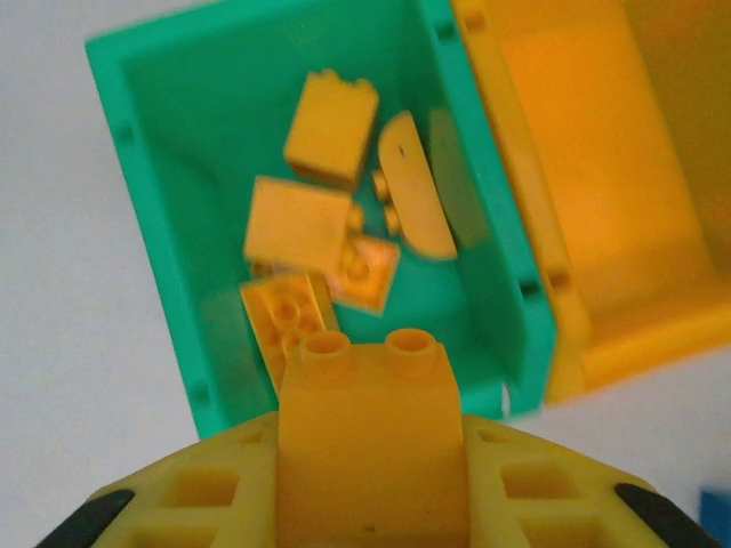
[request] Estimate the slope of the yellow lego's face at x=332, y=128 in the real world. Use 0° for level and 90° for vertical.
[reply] 4°
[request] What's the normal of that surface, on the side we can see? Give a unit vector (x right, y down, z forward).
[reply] [0.04, -0.04, -1.00]
